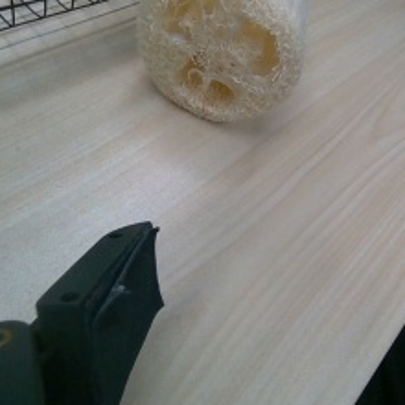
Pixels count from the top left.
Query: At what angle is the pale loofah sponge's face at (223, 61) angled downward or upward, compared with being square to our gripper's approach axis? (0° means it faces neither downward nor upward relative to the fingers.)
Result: downward by 37 degrees
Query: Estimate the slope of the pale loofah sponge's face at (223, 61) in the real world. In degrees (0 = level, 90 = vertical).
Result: 85 degrees
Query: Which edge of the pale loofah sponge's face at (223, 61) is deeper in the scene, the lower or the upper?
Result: the lower edge
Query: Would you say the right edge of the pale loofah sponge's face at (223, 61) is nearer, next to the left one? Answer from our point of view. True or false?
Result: true
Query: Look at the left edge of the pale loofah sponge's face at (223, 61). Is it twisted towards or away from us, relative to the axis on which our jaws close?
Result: away from us
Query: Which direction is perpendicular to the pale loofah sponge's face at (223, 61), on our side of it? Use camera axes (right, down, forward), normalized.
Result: [-0.29, 0.77, -0.57]
